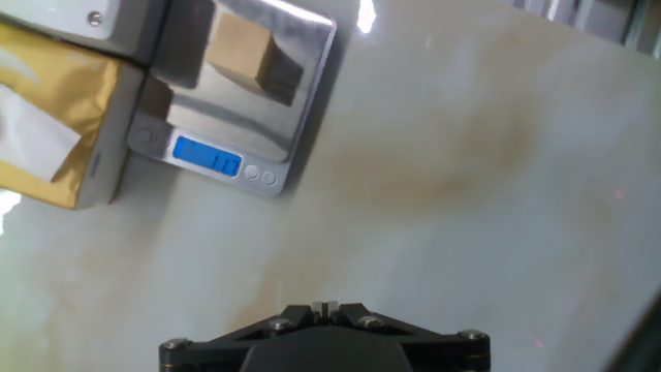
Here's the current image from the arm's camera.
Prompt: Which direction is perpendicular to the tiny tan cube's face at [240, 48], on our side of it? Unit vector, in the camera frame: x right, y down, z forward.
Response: (0.01, 0.04, -1.00)

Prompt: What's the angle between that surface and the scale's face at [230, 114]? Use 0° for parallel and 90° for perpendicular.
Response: 1 deg

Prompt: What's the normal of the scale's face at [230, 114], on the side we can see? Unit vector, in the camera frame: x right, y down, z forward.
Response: (0.03, 0.03, -1.00)

